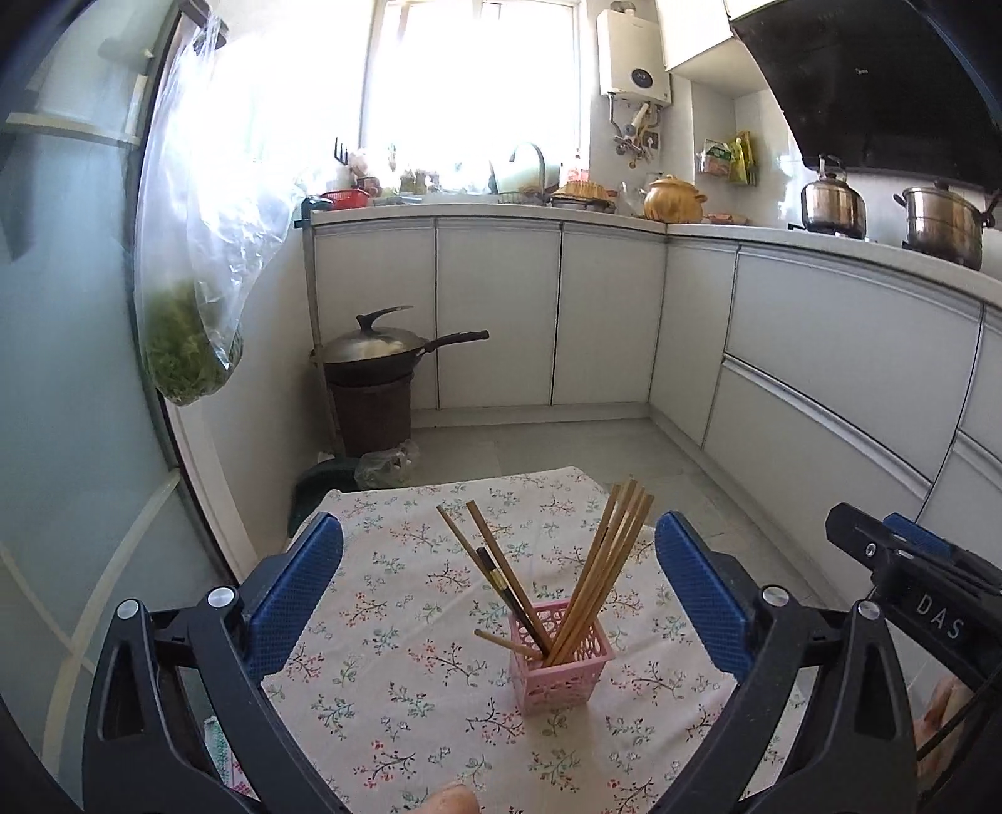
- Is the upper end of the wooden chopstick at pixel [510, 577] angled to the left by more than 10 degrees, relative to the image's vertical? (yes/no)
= yes
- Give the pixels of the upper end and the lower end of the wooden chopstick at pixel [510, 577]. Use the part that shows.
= [469, 501] and [553, 651]
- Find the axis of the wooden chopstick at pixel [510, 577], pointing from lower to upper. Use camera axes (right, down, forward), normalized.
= (-0.45, -0.89, 0.06)
